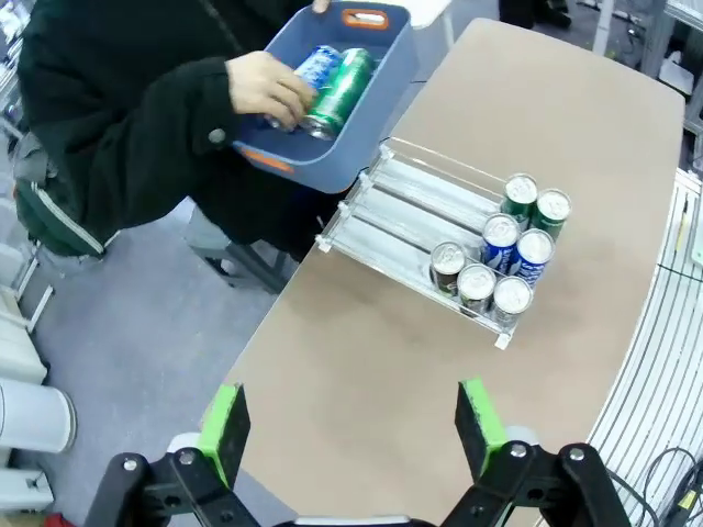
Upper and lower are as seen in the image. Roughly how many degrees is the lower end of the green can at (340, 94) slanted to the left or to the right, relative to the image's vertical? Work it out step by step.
Ends: lower (315, 137); upper (367, 50)
Result: 31° left

